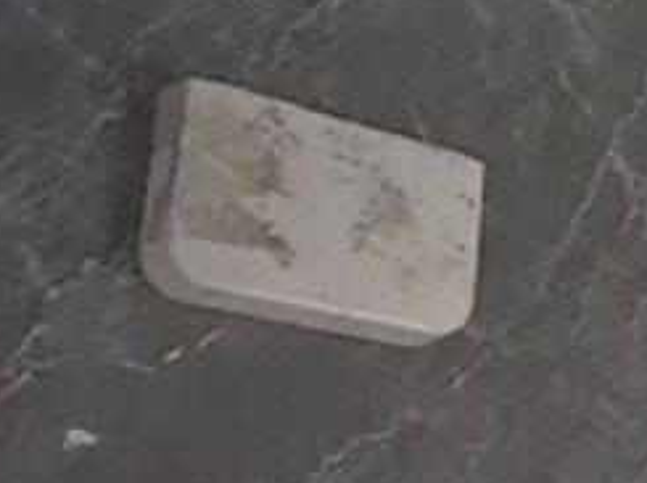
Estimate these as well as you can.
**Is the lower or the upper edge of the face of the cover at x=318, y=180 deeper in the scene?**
upper

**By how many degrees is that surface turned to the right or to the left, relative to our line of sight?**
30 degrees right

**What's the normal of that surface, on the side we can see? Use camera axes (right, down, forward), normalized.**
(0.48, -0.22, -0.85)

